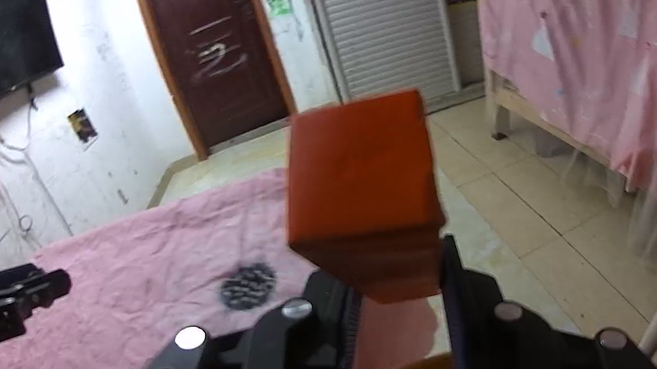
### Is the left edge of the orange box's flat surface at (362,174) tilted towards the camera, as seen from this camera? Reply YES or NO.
NO

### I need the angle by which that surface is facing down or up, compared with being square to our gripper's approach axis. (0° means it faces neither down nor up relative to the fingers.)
up by 35°

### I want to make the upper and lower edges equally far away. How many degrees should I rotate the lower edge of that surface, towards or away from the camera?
turn it away from the camera by 19°

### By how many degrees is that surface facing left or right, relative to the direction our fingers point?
left by 6°

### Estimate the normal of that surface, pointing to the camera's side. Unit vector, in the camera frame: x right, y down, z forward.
(-0.27, -0.29, -0.92)

